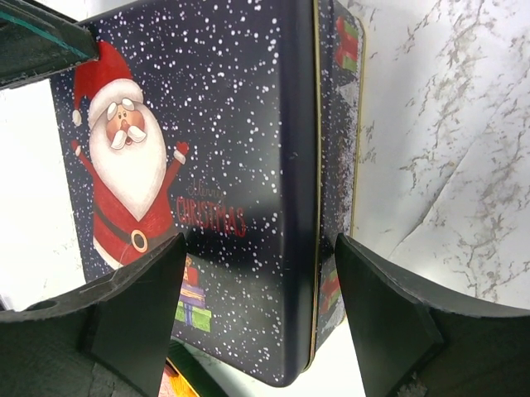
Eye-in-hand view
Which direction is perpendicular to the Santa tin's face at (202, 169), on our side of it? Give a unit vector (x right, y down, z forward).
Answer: (-0.53, 0.21, -0.82)
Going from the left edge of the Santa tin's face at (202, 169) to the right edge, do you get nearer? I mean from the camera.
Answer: yes
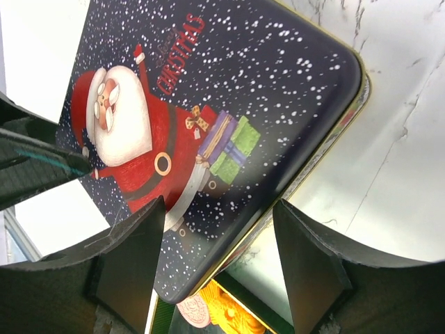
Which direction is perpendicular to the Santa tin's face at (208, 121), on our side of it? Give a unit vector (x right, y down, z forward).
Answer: (-0.55, 0.11, -0.83)
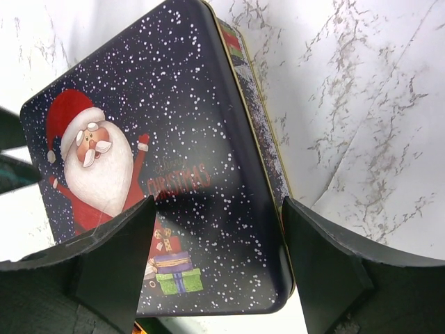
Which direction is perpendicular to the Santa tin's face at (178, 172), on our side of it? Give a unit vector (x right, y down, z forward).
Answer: (-0.43, 0.12, -0.90)
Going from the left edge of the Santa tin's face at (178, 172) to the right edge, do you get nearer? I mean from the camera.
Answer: yes
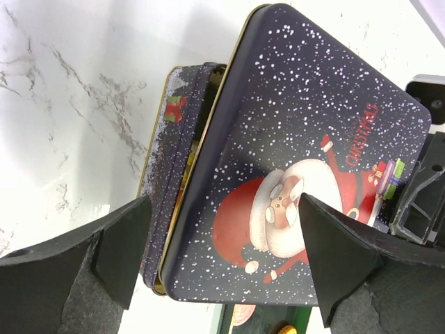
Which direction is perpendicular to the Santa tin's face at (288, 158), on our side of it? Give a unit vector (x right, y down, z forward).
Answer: (0.39, 0.28, -0.87)
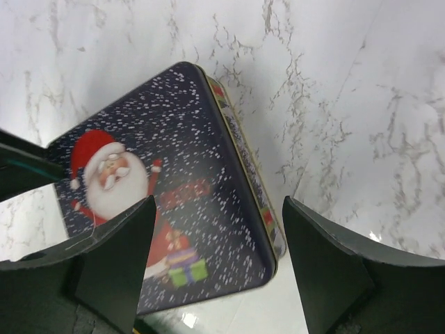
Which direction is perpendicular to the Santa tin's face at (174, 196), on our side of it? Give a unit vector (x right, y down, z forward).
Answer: (-0.34, 0.00, -0.94)
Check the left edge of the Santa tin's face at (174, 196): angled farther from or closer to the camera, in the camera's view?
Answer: farther from the camera
